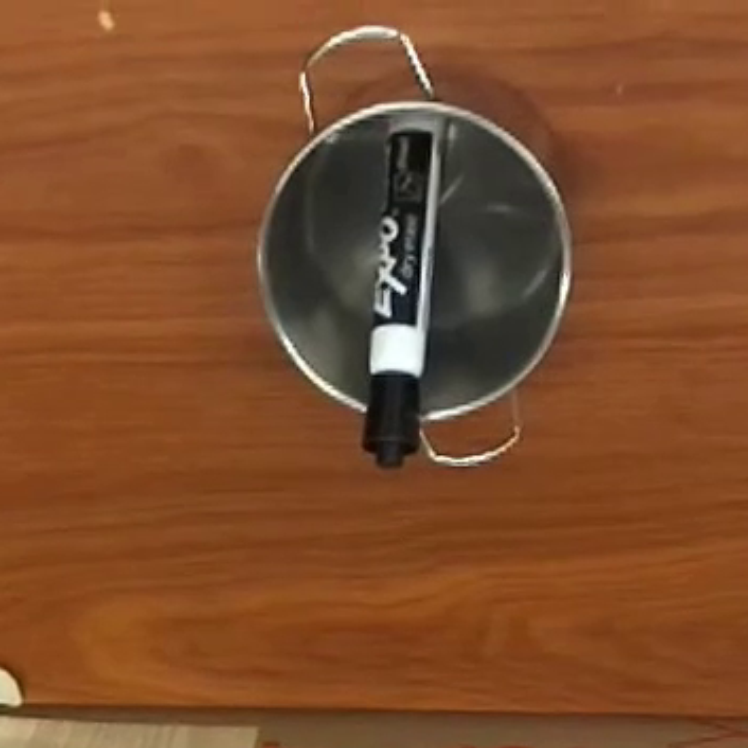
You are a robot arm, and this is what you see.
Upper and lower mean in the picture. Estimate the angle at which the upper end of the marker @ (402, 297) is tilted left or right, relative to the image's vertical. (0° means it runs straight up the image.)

5° right

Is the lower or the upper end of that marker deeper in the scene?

the upper end

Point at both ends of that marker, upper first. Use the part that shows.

(418, 116) and (388, 467)

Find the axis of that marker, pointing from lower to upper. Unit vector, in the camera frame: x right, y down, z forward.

x=0.08, y=-0.92, z=0.38

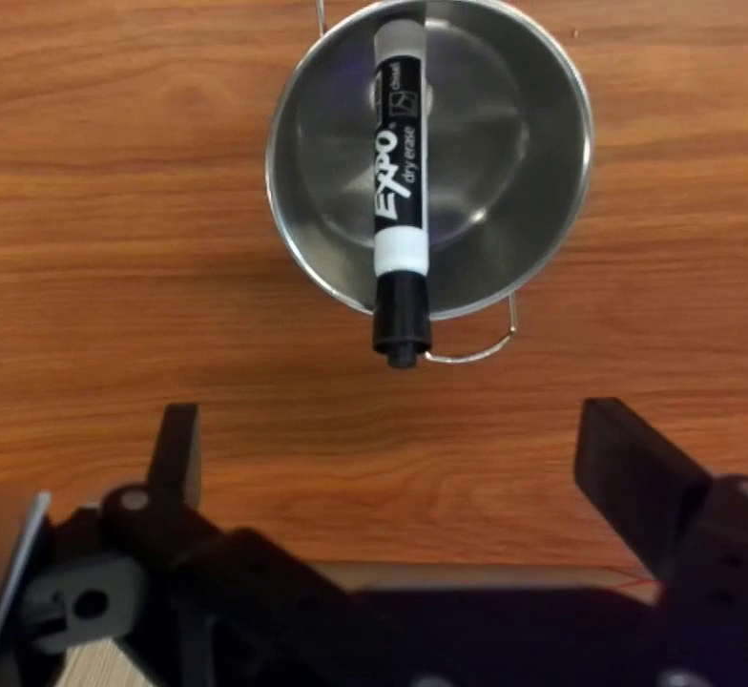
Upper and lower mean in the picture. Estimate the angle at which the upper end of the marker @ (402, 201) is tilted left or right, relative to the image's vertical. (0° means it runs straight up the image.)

0°

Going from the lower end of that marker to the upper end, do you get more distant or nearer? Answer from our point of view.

more distant

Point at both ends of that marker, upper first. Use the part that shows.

(402, 18) and (401, 367)

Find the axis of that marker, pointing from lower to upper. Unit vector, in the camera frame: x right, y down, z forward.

x=0.01, y=-0.94, z=0.34

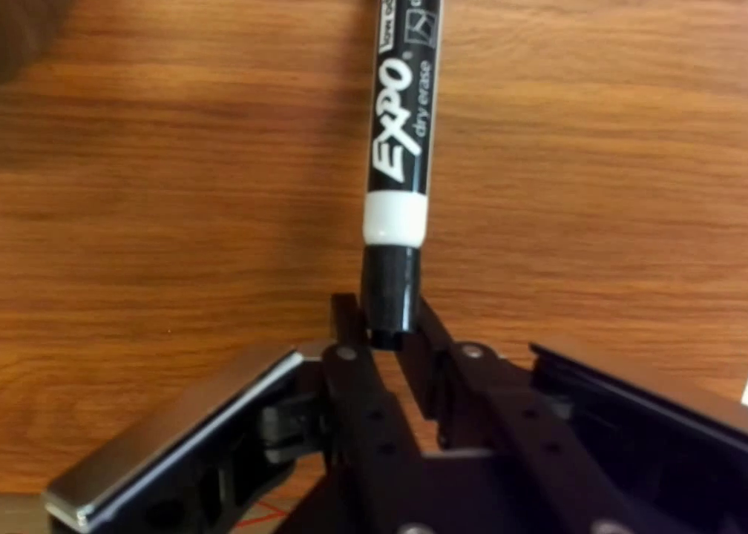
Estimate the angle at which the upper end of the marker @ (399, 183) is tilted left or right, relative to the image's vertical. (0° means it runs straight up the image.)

5° right

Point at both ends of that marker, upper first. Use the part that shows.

(416, 0) and (384, 349)

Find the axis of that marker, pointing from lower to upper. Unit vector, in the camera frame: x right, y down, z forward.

x=0.09, y=-0.99, z=-0.06

